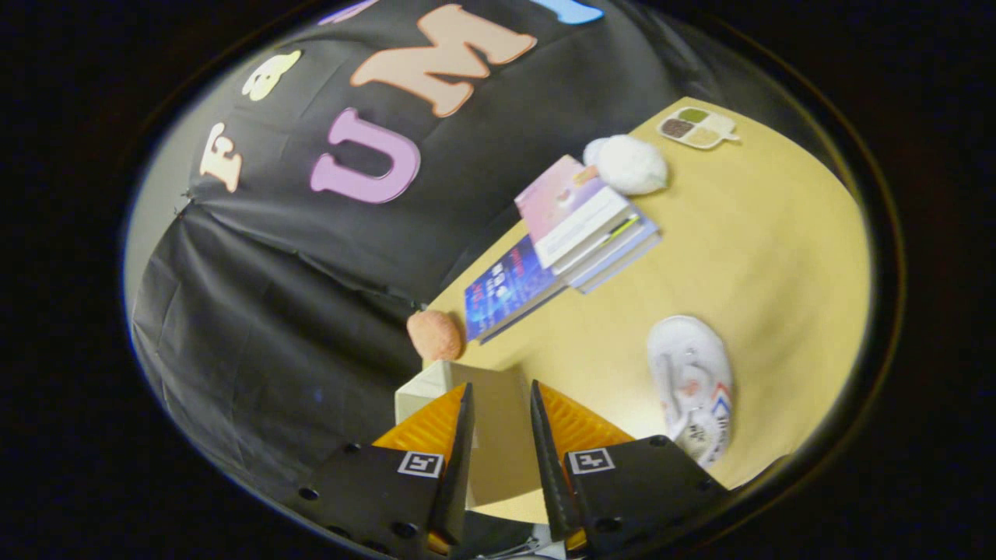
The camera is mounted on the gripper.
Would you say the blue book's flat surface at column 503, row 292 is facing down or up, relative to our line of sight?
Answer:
up
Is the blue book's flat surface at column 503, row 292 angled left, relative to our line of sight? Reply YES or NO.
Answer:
YES
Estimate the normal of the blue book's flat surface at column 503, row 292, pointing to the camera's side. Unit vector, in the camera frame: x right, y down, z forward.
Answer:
(-0.75, -0.39, -0.54)
